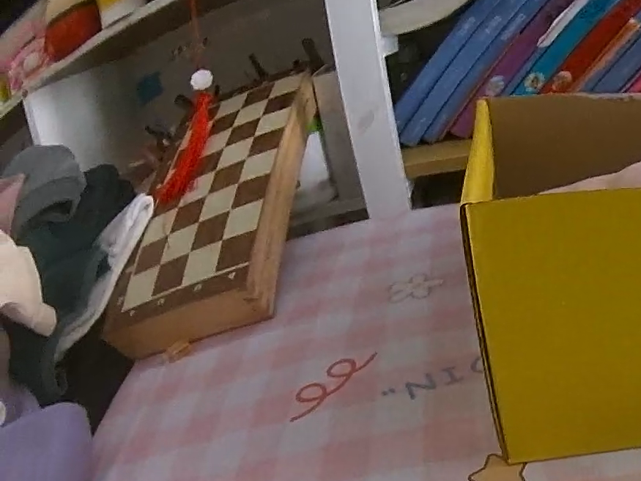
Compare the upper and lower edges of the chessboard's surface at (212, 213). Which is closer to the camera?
Lower
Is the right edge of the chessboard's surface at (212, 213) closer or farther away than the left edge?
Closer
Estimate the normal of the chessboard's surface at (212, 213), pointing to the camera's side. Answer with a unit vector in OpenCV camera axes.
(-0.36, -0.63, -0.68)
